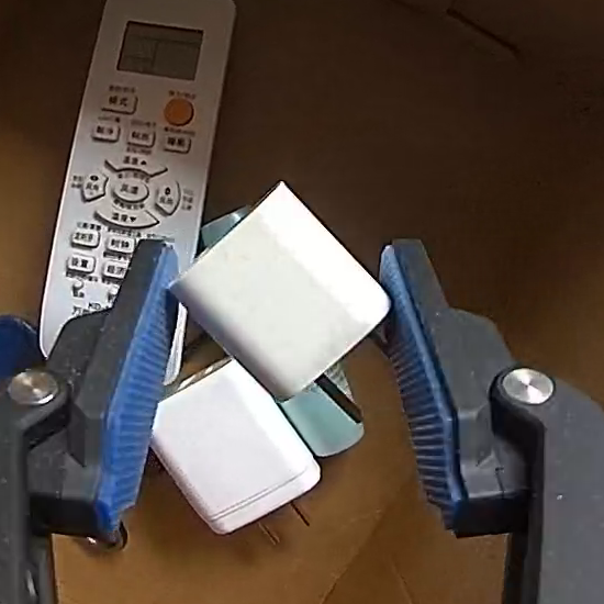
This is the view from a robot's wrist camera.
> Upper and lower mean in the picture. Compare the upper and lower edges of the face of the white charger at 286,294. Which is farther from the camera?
upper
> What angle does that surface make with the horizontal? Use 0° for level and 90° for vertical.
20°
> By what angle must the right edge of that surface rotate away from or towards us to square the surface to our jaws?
turn it 4° towards us
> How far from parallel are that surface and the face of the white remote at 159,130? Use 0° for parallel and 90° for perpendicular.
12°
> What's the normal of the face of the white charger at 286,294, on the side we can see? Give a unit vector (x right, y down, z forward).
x=0.09, y=-0.23, z=-0.97
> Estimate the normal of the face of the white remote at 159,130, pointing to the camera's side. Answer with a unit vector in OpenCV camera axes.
x=0.05, y=-0.02, z=-1.00
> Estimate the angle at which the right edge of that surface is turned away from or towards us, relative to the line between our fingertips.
1° away
